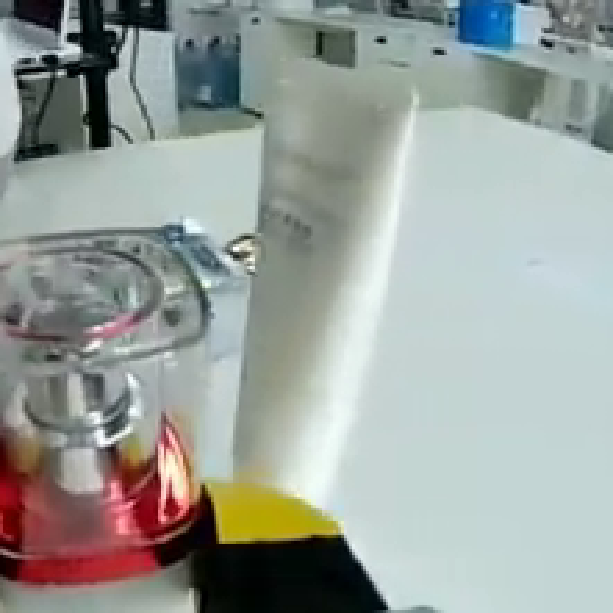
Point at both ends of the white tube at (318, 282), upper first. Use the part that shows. (338, 64) and (276, 496)
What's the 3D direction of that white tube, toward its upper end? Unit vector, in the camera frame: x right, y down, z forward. x=0.13, y=-0.91, z=-0.40
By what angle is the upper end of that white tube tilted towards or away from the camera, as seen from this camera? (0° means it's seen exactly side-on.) Towards by 25°.
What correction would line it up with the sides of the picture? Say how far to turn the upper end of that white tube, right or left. Turn it left by 8°.
